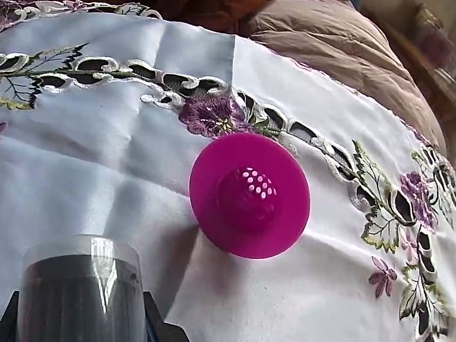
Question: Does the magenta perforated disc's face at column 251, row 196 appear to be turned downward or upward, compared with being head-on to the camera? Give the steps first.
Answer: Normal (right, down, forward): [-0.29, 0.20, -0.94]
Result: downward

